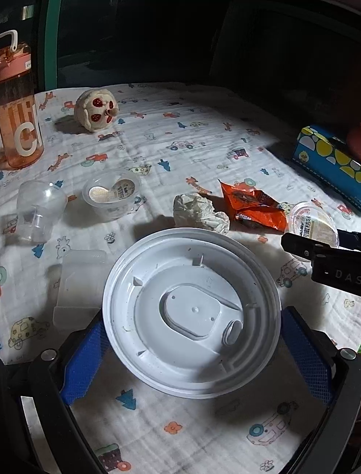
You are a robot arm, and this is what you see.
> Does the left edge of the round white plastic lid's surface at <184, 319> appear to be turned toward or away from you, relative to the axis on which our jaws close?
Toward me.
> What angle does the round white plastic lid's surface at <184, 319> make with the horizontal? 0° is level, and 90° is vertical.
4 degrees.
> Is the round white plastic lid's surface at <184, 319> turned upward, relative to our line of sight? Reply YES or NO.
YES
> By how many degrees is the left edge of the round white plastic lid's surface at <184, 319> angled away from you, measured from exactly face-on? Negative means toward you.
-6
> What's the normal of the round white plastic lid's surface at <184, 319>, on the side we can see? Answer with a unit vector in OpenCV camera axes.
x=0.10, y=-0.56, z=-0.82
